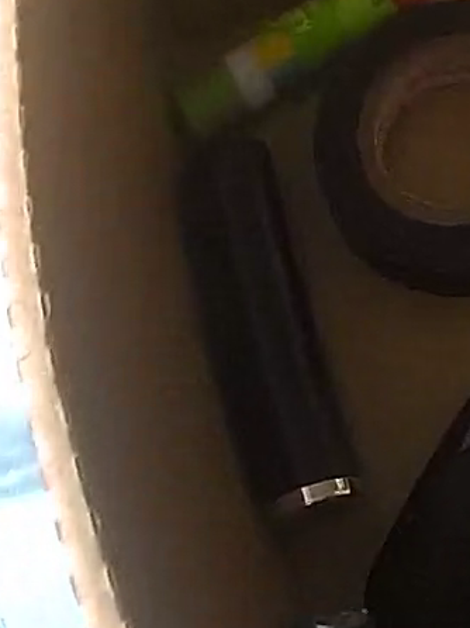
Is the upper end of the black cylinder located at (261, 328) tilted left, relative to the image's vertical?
Yes.
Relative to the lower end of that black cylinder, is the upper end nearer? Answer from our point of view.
No.
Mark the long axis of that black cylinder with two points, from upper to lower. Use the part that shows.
(221, 137) and (316, 515)
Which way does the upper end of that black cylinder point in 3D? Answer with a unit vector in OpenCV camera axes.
[-0.24, -0.90, 0.37]
